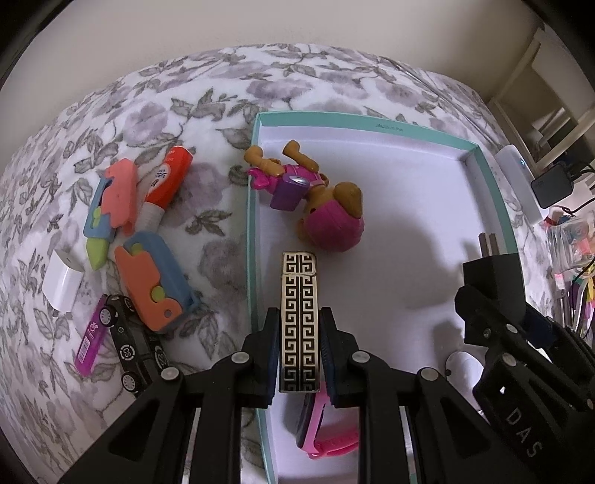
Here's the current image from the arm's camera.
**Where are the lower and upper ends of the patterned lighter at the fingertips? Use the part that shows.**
(301,392) and (297,252)

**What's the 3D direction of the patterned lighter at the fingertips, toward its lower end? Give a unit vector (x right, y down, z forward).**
x=0.02, y=0.85, z=-0.52

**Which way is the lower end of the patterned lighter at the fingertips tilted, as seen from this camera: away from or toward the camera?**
toward

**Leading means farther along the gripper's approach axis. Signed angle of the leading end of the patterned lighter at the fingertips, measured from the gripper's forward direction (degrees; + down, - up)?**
-46

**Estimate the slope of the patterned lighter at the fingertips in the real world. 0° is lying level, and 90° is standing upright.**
13 degrees

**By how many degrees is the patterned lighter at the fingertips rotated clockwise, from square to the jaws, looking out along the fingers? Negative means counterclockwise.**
-2

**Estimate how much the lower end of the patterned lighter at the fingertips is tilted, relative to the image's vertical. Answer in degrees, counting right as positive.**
1

